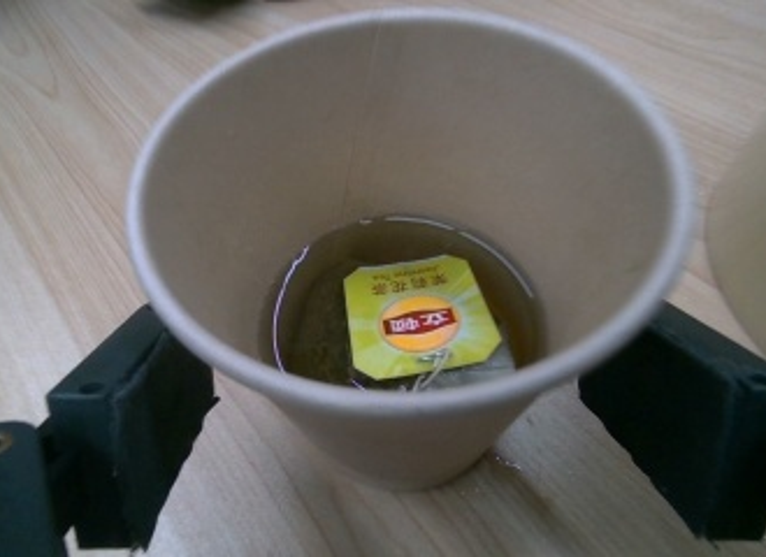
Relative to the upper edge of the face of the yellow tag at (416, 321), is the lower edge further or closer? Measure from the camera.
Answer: Closer
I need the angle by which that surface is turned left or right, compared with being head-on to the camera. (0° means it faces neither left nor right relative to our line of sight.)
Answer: 2 degrees left
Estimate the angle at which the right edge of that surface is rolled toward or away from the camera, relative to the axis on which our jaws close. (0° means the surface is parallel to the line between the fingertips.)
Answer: 8 degrees toward
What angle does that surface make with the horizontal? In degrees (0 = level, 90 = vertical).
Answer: 3 degrees
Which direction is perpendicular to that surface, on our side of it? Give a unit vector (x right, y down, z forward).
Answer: [-0.08, -0.55, -0.83]
